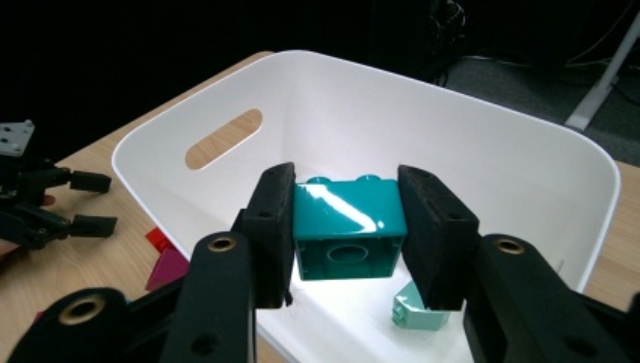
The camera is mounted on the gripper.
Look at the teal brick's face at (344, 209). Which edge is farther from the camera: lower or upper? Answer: The upper edge.
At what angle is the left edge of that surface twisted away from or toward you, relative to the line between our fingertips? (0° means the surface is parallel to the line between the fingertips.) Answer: 1° toward me.
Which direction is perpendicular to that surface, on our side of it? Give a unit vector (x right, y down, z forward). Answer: x=0.02, y=-0.60, z=-0.80
